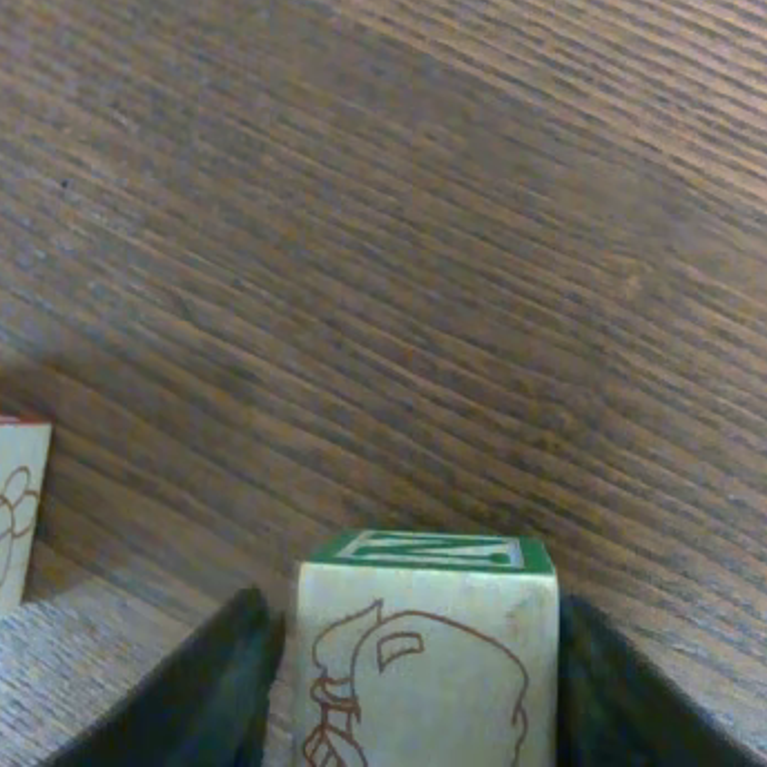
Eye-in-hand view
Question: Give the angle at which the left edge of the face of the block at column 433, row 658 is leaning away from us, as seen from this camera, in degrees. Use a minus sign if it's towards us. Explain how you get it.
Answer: Normal (right, down, forward): [-0.07, -0.07, -1.00]
Result: 0

